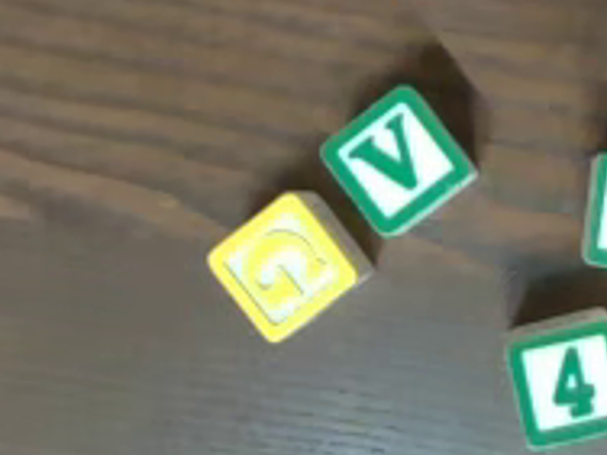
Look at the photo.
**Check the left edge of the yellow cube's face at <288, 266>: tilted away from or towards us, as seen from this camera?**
Away

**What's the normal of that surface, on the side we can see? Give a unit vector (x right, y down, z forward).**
[-0.20, 0.04, -0.98]

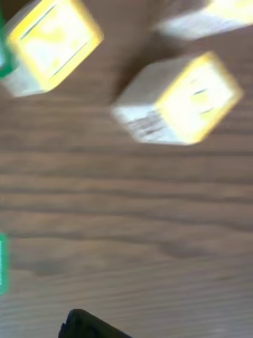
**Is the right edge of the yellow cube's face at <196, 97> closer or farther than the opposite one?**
Farther

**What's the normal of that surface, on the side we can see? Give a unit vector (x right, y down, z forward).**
[0.65, 0.13, -0.75]

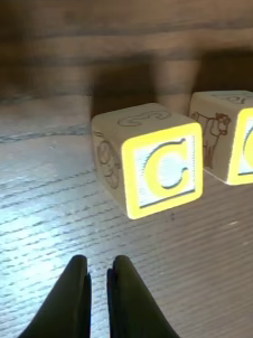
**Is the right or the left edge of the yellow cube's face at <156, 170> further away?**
Right

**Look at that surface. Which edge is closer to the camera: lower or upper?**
Upper

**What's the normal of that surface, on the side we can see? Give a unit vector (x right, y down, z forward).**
[0.41, 0.36, -0.84]

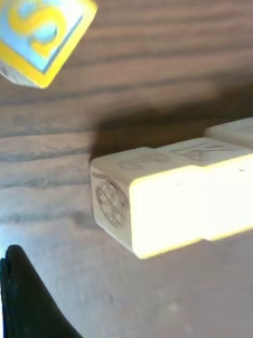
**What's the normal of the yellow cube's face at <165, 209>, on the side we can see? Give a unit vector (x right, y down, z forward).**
[0.57, 0.25, -0.78]

